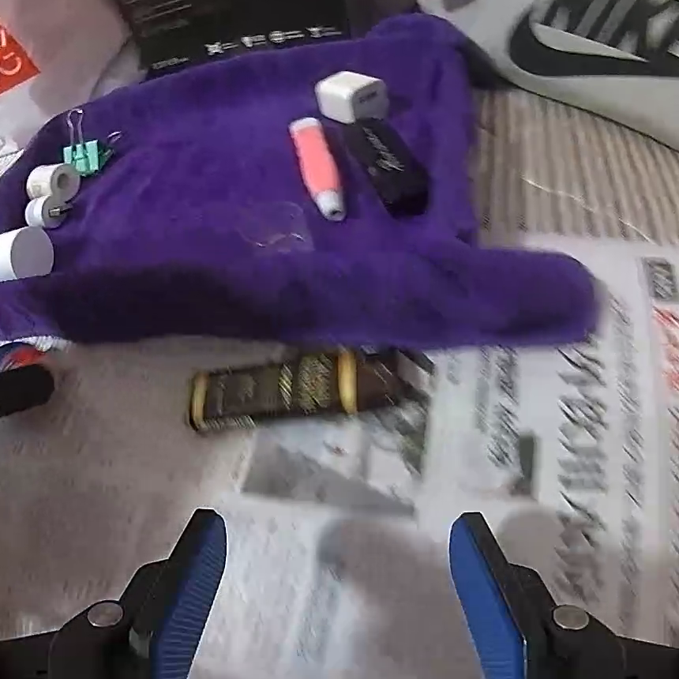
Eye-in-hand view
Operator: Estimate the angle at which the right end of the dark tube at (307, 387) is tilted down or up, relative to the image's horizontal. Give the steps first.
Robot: Ends: right (430, 371); left (185, 405)
Result: 8° up.
